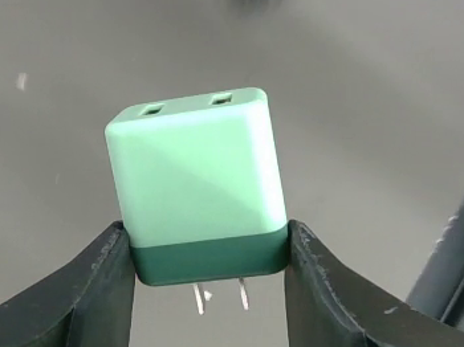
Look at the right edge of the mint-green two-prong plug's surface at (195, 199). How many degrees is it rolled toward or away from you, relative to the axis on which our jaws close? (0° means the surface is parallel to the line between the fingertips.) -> toward by 2°
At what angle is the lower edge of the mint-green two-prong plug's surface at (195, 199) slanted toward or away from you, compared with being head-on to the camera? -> away by 18°
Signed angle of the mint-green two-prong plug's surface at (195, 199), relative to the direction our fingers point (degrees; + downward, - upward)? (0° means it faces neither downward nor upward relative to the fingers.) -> -35
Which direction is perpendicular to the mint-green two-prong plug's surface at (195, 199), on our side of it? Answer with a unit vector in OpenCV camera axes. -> [0.00, 0.26, -0.96]
